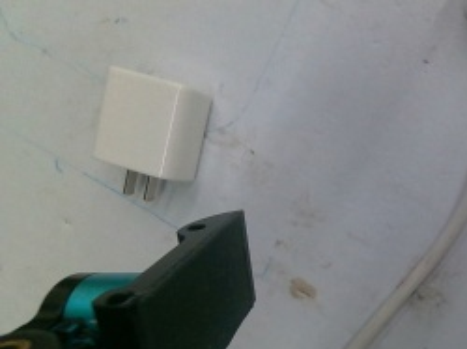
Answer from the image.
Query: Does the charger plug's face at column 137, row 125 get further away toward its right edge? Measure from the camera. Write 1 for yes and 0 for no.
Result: 0
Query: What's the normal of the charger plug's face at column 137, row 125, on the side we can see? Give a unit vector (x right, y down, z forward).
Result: (-0.47, -0.06, -0.88)
